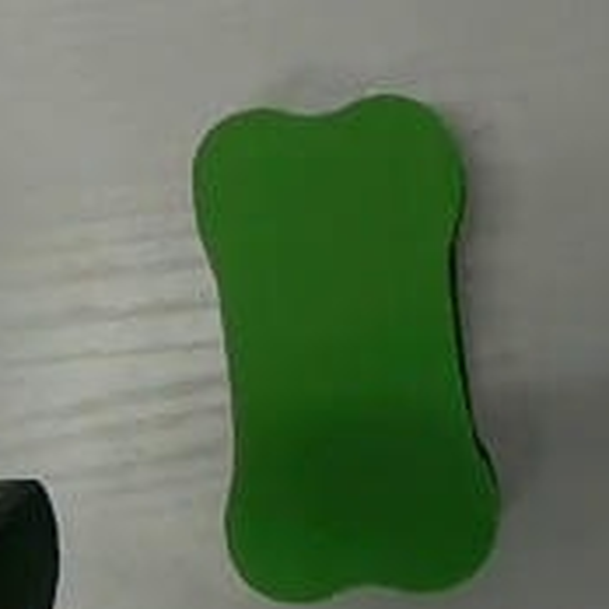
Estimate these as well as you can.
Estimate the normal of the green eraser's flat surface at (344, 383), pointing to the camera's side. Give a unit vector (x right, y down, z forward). [-0.12, 0.02, -0.99]
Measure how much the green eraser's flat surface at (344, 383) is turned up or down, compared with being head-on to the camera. down by 4°
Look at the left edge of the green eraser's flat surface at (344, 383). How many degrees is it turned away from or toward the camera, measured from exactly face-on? away by 5°
